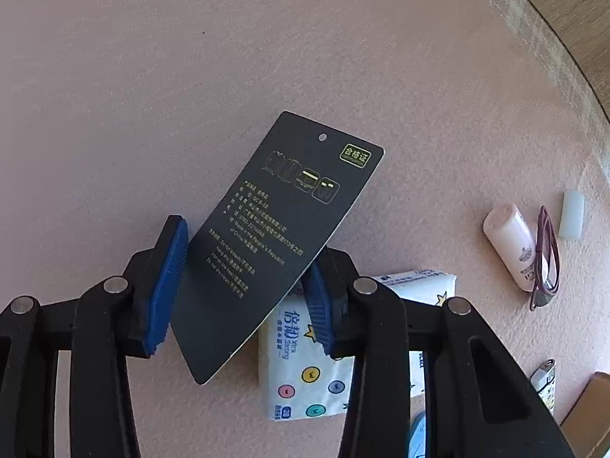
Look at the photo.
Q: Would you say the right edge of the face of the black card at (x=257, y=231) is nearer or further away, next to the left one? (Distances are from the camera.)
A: nearer
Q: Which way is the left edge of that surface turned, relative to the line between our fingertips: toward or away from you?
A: away
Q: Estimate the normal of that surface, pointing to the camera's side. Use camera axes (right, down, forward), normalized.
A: [-0.41, -0.27, -0.87]
